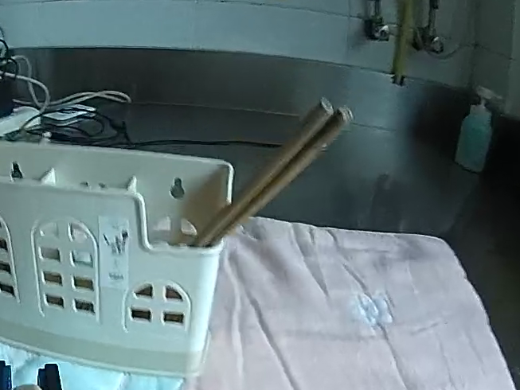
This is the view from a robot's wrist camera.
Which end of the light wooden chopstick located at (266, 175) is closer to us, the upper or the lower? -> the upper end
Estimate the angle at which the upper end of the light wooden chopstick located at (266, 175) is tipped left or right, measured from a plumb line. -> 31 deg right
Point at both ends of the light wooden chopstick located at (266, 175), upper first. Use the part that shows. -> (331, 104) and (198, 245)
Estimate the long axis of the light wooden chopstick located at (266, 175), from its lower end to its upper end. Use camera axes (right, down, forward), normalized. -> [0.58, -0.56, -0.59]
